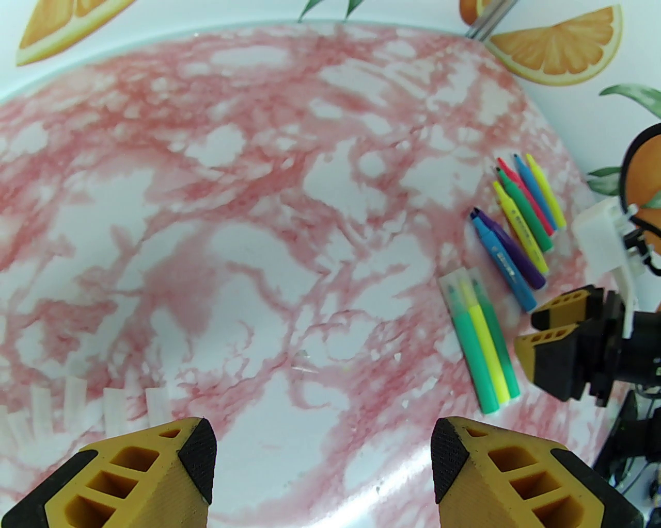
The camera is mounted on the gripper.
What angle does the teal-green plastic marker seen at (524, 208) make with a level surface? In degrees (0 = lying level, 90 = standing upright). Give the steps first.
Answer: Ends: upper (497, 167); lower (549, 250)
Axis, lower to upper (right, down, forward): x=-0.52, y=-0.84, z=0.13
Up: x=0.34, y=-0.33, z=-0.88
Result: 1°
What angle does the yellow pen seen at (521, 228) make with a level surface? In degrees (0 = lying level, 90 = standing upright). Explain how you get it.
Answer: Ends: lower (545, 275); upper (493, 182)
Axis, upper to lower (right, down, forward): x=0.45, y=0.87, z=-0.20
Up: x=0.34, y=-0.33, z=-0.88
Result: 2°
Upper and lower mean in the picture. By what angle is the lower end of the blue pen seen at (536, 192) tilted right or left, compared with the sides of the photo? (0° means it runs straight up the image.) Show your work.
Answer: Ends: lower (556, 230); upper (514, 154)
Result: Right by 29°
